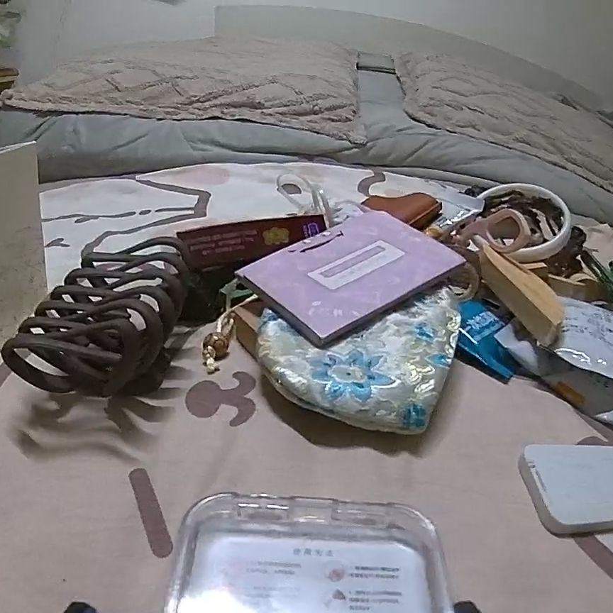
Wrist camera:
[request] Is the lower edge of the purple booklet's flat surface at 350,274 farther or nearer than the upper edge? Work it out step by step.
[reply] Normal (right, down, forward): [-0.08, -0.77, -0.64]
Result: nearer
